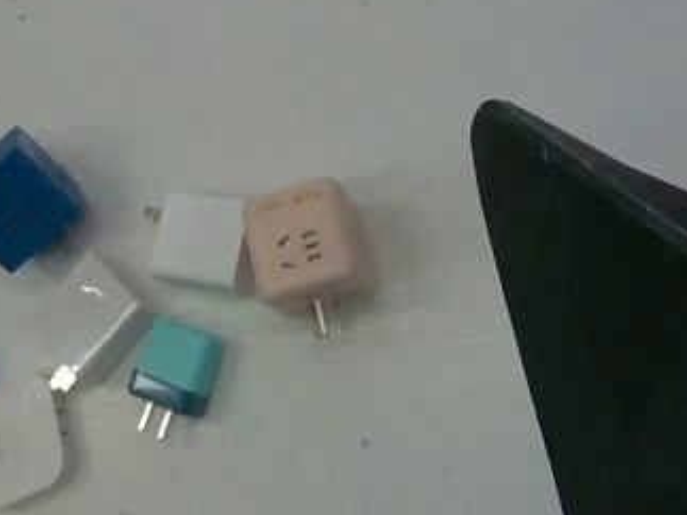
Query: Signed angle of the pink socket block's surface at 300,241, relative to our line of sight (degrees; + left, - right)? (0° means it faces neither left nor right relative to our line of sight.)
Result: 16
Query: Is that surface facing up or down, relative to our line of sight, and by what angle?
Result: 15° up
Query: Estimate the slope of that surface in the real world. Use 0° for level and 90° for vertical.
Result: 1°
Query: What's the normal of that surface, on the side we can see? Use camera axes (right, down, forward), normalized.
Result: (-0.22, -0.23, -0.95)
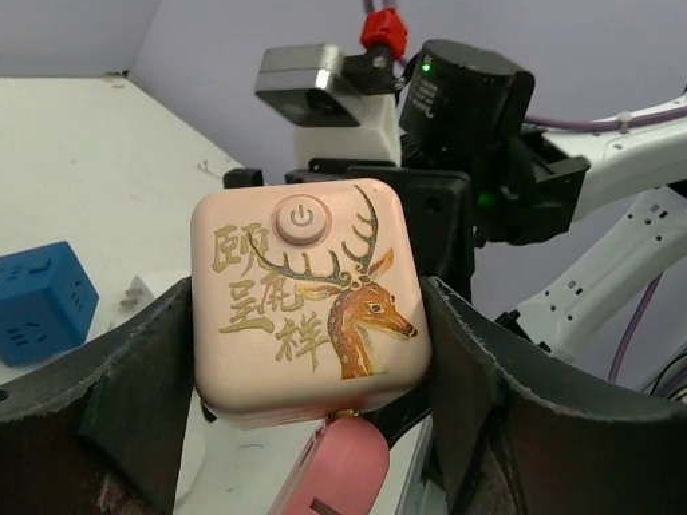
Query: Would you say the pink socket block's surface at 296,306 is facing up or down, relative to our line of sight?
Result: Up
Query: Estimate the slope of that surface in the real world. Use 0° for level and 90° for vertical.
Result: 45°
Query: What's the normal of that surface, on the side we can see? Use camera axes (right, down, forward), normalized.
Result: (0.10, -0.34, -0.94)
